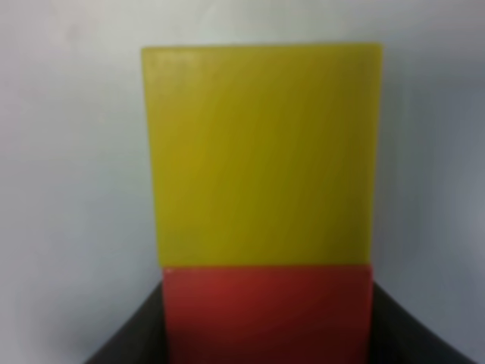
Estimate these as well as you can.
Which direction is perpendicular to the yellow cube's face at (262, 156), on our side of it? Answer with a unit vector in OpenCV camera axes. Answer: [-0.01, 0.27, -0.96]
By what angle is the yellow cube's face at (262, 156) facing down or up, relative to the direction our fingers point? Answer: Up by 7°.
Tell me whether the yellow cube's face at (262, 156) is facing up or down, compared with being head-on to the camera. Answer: Down.
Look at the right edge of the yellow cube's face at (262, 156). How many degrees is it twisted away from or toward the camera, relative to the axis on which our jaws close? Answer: Toward by 2°.
